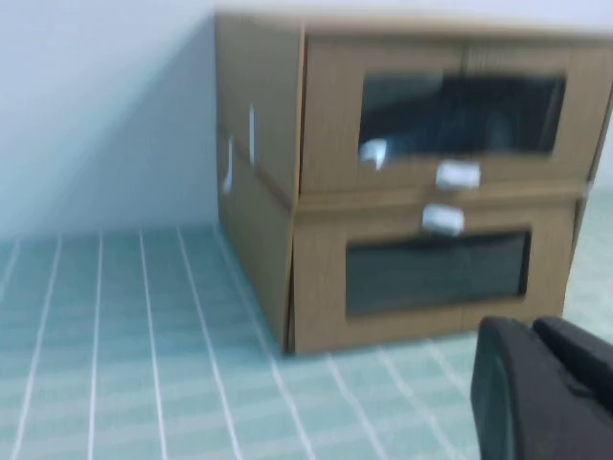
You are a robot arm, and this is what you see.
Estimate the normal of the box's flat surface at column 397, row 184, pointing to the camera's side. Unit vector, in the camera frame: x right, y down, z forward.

[0.30, 0.37, -0.88]

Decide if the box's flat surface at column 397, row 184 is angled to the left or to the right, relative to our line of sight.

to the right

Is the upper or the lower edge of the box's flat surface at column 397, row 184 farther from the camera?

the lower edge

